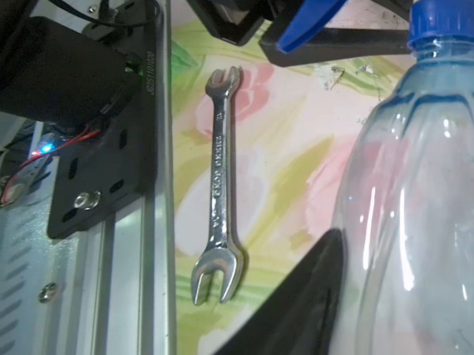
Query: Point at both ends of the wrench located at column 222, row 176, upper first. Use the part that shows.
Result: column 224, row 66 and column 219, row 304
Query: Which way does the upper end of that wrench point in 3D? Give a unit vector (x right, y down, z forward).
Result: x=-0.08, y=-0.93, z=0.37
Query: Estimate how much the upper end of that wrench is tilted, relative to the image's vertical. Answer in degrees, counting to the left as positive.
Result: -1
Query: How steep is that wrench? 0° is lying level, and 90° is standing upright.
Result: 0 deg
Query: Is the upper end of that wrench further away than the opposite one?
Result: yes
